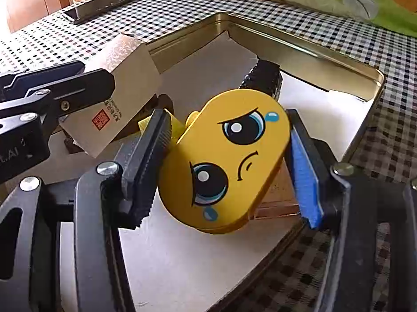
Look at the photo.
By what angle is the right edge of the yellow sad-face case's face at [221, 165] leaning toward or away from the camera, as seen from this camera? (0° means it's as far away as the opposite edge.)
Toward the camera by 4°.
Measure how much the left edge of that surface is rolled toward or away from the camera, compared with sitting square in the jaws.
Away from the camera by 4°.
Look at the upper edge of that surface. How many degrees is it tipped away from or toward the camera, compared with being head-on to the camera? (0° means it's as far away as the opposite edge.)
Away from the camera by 15°.
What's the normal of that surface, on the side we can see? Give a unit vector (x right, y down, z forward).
[-0.11, -0.30, -0.95]
